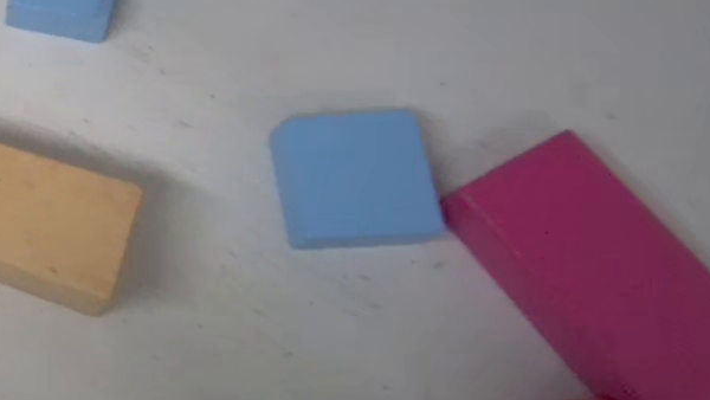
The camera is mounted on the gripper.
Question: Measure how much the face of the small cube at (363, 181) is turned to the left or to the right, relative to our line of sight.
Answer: 18 degrees right

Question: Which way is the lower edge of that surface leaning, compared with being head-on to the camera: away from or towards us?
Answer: towards

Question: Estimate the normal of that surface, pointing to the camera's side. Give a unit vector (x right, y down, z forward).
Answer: x=0.29, y=-0.26, z=-0.92

